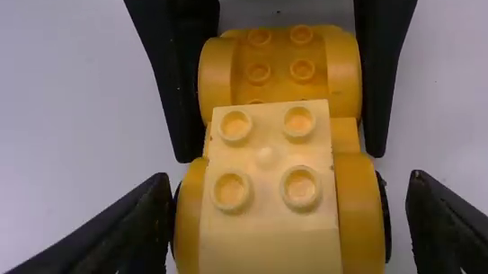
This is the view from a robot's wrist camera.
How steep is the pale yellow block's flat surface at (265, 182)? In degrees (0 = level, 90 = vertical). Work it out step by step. Normal (right, down, forward): [-0.19, -0.32, -0.93]
Up: [-0.18, -0.38, -0.91]
Result: 4°.
